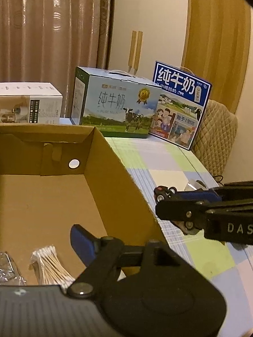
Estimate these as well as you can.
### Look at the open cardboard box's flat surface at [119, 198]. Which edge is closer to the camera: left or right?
right

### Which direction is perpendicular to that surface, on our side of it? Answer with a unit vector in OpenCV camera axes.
[-0.85, 0.00, -0.53]

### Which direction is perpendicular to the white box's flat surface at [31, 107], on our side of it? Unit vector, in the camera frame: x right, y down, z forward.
[0.51, 0.58, -0.63]

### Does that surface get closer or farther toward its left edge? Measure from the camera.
closer

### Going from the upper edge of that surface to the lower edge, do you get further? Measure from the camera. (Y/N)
Y

